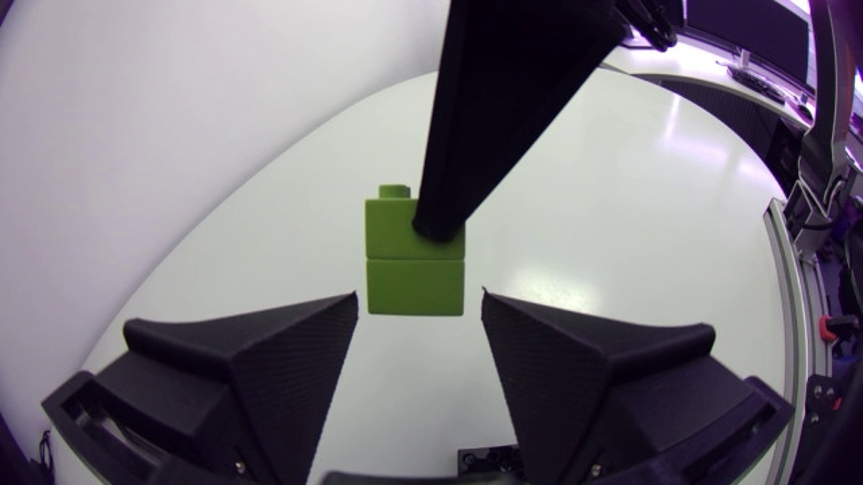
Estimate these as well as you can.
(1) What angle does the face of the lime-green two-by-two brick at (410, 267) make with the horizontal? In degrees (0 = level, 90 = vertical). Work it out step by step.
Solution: Normal (right, down, forward): x=0.01, y=0.06, z=-1.00
Up: x=-0.16, y=-0.67, z=-0.73
Result: 47 degrees
